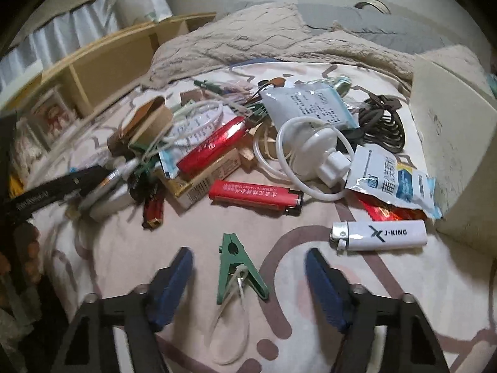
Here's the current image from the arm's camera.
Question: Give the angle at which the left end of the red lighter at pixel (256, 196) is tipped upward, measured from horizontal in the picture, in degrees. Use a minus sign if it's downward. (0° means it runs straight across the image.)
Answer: 9

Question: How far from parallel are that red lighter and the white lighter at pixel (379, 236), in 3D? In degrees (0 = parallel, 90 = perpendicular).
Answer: 11 deg.

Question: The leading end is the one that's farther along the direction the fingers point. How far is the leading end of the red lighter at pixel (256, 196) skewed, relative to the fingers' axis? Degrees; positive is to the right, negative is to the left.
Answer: -67

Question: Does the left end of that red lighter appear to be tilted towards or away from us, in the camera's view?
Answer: Away.

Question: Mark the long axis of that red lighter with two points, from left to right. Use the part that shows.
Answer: (209, 188) and (302, 203)

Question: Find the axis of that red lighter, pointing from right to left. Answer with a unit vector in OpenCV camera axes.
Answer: [-0.92, -0.13, 0.38]

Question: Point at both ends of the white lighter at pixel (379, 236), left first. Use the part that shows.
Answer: (330, 237) and (427, 232)

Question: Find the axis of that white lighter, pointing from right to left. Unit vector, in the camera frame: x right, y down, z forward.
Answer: [-0.95, 0.05, 0.32]

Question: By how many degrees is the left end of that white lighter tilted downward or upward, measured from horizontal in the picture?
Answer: Down by 3 deg.

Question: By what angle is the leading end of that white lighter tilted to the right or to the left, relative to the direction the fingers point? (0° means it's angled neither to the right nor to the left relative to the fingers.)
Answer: Left by 72 deg.

